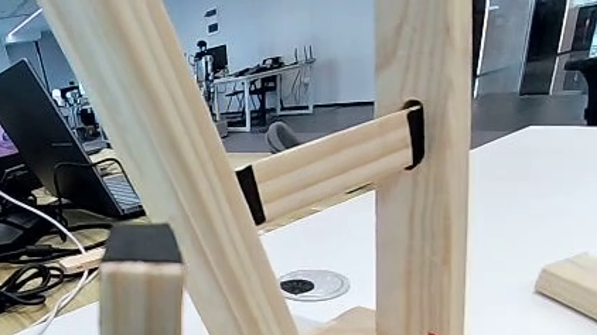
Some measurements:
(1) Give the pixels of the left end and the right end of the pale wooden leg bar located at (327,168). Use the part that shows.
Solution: (244,199) and (426,131)
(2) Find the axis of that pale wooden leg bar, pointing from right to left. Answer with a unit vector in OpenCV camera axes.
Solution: (-0.70, 0.20, -0.68)
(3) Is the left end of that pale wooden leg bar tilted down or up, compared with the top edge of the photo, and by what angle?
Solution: Down by 21 degrees
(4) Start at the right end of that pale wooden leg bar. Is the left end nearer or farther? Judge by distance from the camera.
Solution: Nearer
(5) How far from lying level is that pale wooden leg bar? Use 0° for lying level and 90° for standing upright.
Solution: 1 degree
